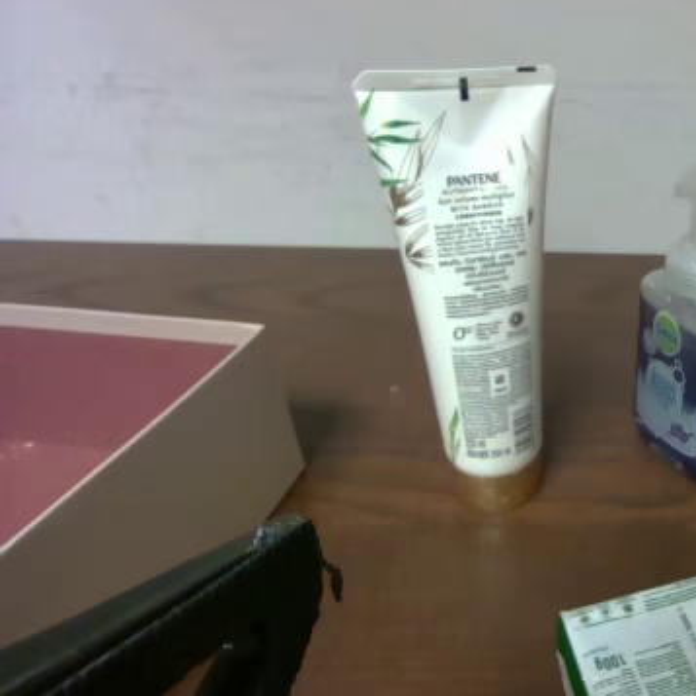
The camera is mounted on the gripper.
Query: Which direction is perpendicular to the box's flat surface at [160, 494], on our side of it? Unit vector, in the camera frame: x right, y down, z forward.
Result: (0.89, 0.11, -0.44)
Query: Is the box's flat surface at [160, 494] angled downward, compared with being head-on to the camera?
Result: Yes
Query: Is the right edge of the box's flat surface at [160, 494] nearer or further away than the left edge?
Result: Further away
